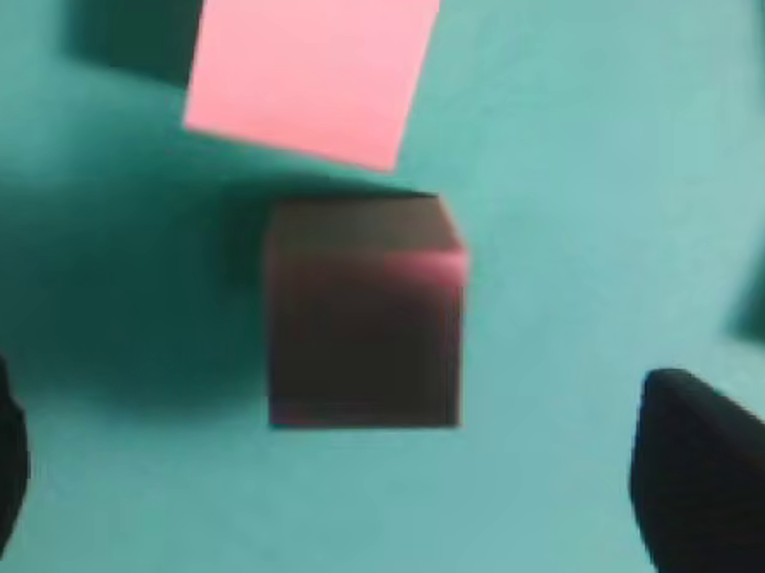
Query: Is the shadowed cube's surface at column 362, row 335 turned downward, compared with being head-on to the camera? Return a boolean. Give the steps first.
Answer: Normal (right, down, forward): [0.05, 0.40, -0.91]
Result: true
